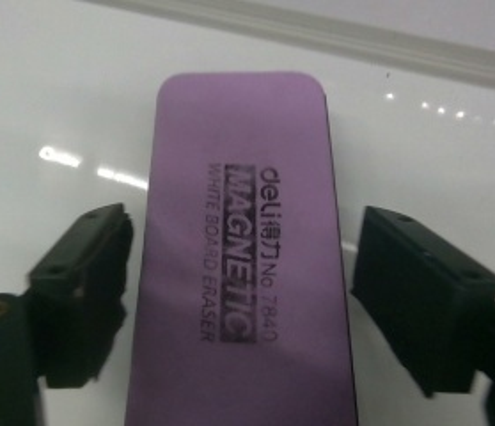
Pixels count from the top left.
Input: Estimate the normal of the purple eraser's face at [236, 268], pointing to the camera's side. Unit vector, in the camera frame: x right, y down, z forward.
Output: (0.05, -0.33, -0.94)
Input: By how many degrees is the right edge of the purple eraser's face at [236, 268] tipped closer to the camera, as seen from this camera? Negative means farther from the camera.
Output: -1
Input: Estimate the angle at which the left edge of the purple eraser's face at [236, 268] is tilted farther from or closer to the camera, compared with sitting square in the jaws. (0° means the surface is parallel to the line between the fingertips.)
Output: 4° farther from the camera
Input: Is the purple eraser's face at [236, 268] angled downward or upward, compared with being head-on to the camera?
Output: Upward
